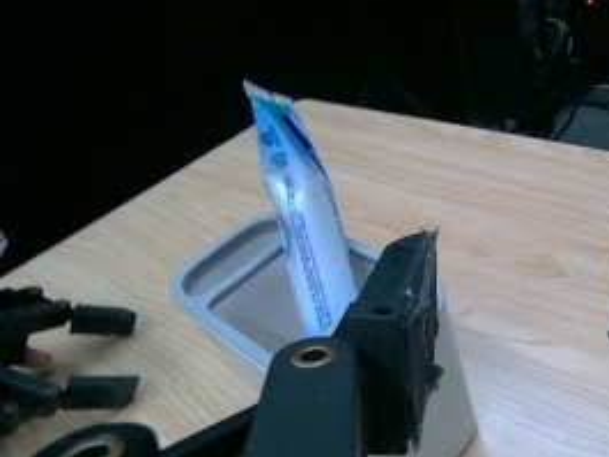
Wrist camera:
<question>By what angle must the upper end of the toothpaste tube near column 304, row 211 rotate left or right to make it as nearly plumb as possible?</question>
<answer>Turn it 11° left.</answer>
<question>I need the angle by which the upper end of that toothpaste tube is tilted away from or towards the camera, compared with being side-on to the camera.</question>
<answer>0°.</answer>
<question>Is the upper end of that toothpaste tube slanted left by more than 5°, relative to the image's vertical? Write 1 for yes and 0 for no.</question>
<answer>1</answer>
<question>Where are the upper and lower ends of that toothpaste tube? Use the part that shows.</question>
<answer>column 266, row 80 and column 339, row 331</answer>
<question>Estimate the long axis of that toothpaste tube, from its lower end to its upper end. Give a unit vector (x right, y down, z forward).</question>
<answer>(-0.26, -0.96, -0.04)</answer>
